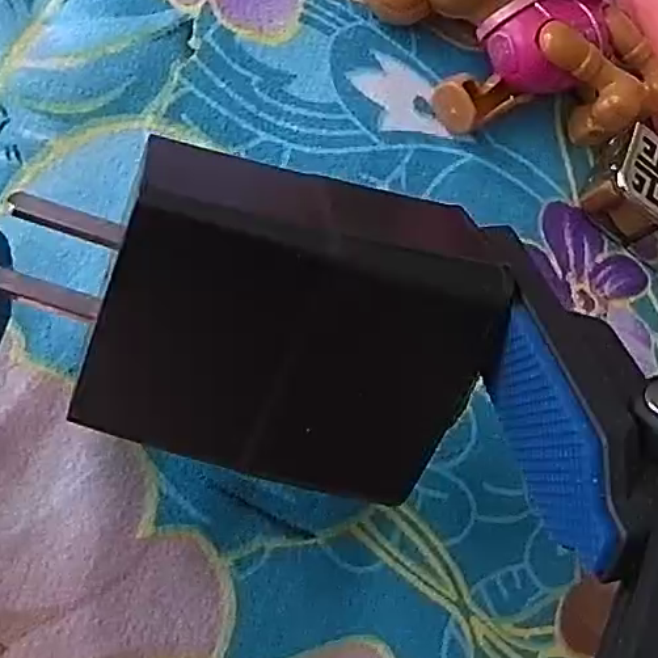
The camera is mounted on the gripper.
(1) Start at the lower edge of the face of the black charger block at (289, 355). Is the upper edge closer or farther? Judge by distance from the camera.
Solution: Closer.
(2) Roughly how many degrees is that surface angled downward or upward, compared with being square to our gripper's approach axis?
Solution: 5 degrees upward.
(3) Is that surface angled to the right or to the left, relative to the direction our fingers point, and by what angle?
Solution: 4 degrees to the left.
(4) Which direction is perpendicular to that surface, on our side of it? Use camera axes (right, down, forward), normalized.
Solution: (0.06, 0.54, -0.84)
